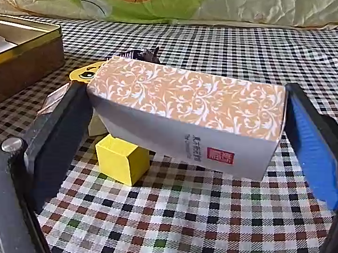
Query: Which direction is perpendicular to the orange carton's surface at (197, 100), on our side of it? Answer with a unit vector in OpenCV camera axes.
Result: x=-0.10, y=-0.49, z=-0.86
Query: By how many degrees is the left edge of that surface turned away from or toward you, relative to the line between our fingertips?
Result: 4 degrees away from me
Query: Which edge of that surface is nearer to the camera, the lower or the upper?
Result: The lower edge
